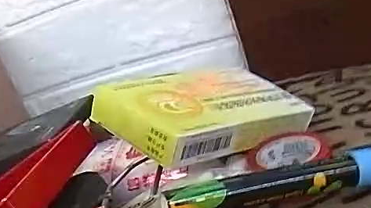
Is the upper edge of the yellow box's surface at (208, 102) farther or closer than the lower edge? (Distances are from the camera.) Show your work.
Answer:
Normal (right, down, forward): x=0.22, y=-0.90, z=-0.38
Result: farther
